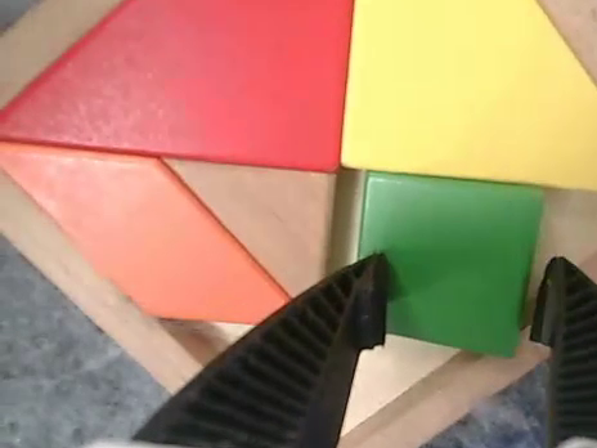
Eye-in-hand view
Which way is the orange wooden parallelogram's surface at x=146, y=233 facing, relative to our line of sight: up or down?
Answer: Down
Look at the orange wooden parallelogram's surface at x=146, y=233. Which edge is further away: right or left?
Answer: Left
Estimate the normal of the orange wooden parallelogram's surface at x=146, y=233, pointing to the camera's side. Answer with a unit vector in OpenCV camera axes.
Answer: (-0.17, 0.34, -0.93)
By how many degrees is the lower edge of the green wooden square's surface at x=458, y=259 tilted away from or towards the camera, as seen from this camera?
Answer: 20 degrees away
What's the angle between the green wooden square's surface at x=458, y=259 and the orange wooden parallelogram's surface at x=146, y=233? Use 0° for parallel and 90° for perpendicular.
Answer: 5 degrees
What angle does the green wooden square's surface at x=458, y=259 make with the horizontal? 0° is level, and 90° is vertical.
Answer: 5 degrees
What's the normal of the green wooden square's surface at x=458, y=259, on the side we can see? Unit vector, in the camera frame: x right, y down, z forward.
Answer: (-0.23, 0.28, -0.93)
